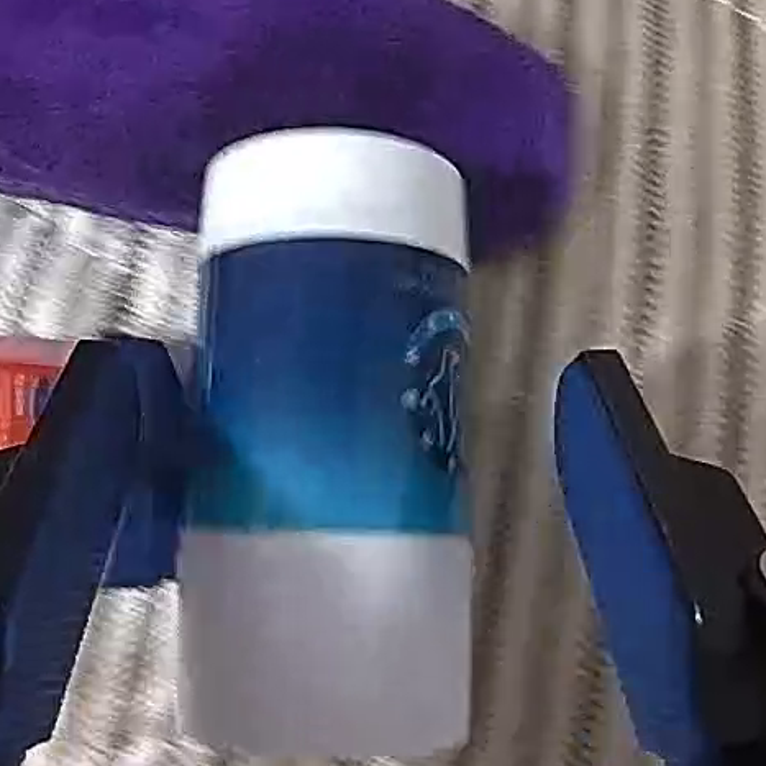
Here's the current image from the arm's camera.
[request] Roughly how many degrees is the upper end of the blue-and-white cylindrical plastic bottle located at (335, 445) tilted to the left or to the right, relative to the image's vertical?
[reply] right by 2 degrees
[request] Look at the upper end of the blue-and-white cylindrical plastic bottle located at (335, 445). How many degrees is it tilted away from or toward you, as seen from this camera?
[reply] away by 3 degrees
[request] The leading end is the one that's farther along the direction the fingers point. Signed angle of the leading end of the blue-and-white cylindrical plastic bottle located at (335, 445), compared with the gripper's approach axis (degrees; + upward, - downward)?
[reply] 53
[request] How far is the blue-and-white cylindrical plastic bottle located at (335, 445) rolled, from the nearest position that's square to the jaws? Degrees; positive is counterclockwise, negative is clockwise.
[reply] -3
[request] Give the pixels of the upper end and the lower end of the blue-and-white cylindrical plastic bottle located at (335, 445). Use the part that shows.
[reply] (348, 130) and (322, 756)
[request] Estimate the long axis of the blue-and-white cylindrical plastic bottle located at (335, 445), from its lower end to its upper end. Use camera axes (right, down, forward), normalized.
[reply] x=0.03, y=-0.99, z=0.12
